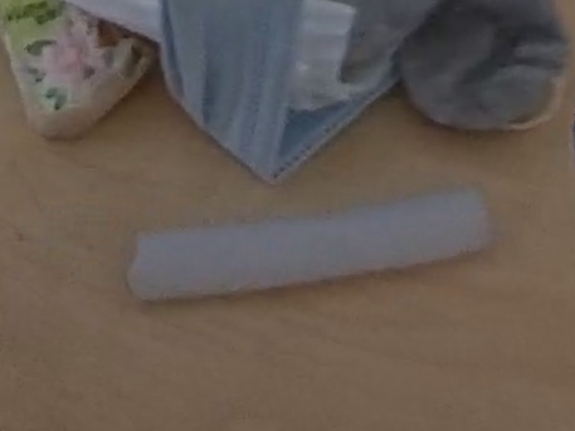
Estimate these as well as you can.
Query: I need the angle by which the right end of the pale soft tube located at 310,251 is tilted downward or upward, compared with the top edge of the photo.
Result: 9° up
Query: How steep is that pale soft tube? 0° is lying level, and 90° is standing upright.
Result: 2°
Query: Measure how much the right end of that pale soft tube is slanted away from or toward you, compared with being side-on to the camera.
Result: 1° toward
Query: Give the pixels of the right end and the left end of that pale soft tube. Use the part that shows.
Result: 490,214 and 127,273
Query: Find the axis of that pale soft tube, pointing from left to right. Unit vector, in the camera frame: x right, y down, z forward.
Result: x=0.99, y=-0.16, z=-0.04
